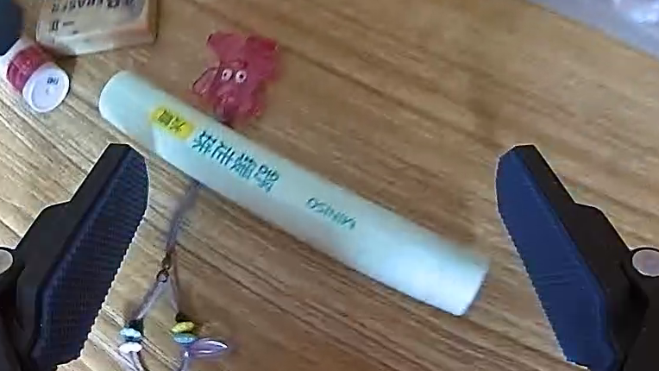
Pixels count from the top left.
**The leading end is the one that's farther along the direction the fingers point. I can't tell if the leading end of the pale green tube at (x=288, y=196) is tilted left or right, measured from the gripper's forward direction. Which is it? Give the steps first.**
Ends: left (x=106, y=84); right (x=478, y=291)
Axis, right to left (right, down, forward): (-0.87, -0.46, 0.18)
Fingers: (-0.02, -0.54, 0.84)
Result: left

